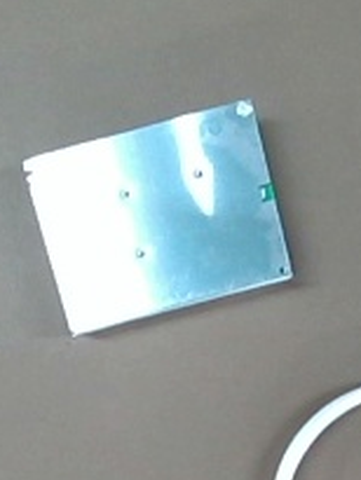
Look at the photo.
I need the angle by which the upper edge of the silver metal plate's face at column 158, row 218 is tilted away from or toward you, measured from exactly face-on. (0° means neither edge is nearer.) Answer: Away by 5 degrees
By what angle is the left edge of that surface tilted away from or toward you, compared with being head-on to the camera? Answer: Away by 3 degrees
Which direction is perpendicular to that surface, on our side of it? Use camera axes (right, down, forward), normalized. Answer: (-0.02, -0.06, -1.00)
